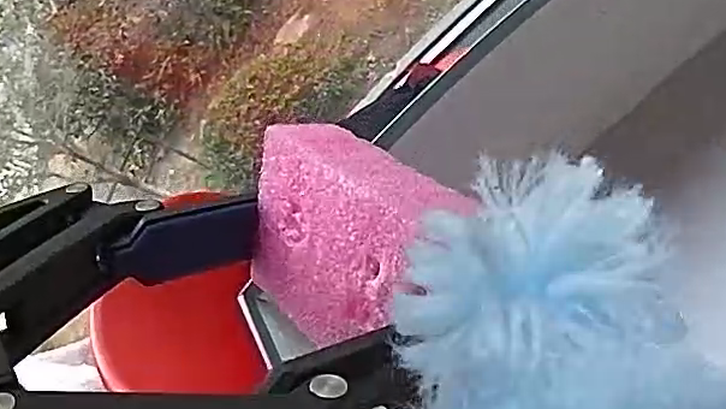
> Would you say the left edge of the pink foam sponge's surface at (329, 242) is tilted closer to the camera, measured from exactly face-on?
No
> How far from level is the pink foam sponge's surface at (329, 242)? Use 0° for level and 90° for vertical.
25 deg
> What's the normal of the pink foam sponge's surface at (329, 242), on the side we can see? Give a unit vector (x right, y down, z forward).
[-0.82, 0.04, -0.57]
